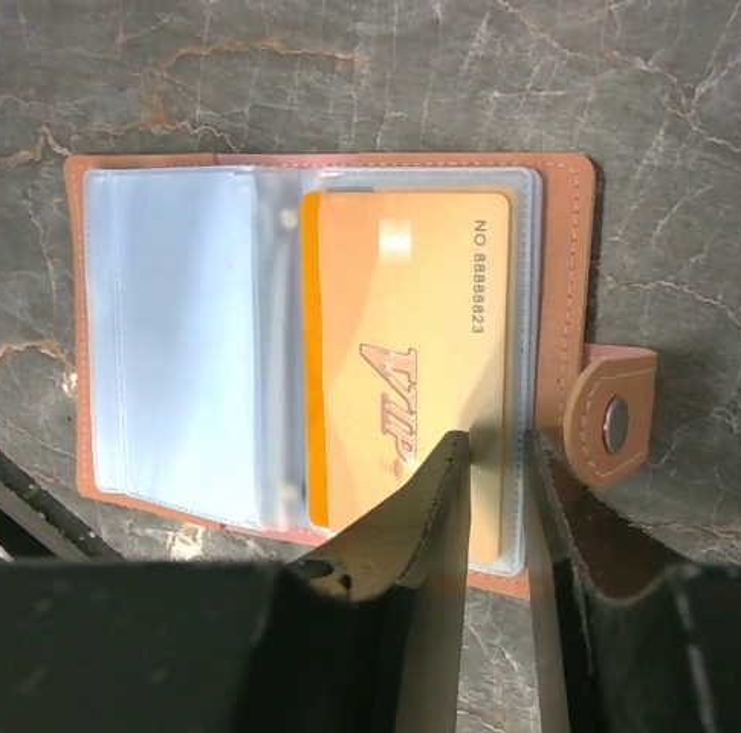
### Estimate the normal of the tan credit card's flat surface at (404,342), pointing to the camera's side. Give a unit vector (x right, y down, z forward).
x=-0.52, y=0.13, z=-0.85

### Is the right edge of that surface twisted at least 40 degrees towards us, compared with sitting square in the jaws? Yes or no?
No

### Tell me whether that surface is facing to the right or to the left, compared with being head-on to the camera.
Left

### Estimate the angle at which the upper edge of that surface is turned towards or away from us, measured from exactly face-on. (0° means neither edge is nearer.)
6 degrees towards

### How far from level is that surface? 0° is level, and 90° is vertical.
2 degrees

